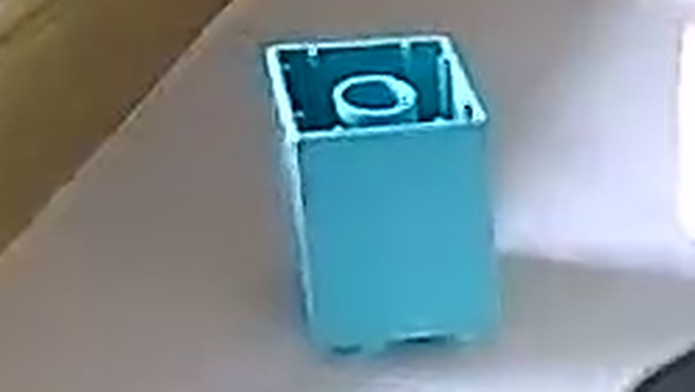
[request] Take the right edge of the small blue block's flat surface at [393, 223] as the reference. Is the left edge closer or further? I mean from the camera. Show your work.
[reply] Normal (right, down, forward): [0.15, 0.52, -0.84]
Result: Closer.
